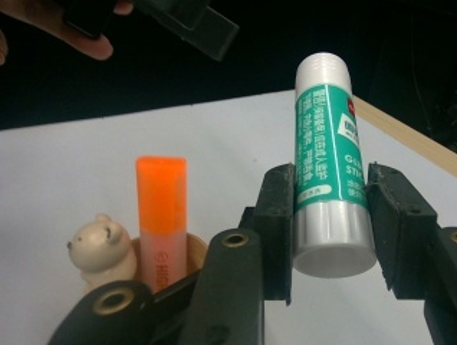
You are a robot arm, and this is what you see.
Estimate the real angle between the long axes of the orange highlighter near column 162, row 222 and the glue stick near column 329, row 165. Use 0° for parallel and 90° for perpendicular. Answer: 60°
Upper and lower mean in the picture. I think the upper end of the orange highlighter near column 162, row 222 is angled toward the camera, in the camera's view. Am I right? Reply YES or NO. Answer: YES
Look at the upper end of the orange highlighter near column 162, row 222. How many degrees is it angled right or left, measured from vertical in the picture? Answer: 3° left
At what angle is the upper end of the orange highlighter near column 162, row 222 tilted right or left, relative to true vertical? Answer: 7° right
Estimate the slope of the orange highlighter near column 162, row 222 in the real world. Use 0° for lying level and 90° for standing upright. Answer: 78°
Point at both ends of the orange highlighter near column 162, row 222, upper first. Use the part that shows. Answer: column 159, row 156 and column 165, row 290
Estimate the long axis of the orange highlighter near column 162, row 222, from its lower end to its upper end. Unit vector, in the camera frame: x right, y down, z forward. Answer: [0.05, -0.90, -0.43]
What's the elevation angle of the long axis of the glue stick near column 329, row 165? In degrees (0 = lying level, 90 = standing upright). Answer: 18°
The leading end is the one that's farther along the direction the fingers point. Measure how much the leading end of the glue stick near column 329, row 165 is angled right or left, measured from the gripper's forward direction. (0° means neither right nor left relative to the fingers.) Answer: 1° right
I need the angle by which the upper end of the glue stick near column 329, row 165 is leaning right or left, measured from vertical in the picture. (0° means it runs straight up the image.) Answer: 2° left
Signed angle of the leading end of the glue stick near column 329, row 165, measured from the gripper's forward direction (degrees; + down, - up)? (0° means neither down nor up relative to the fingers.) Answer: -36
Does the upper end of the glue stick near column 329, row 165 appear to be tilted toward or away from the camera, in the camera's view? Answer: Away from the camera
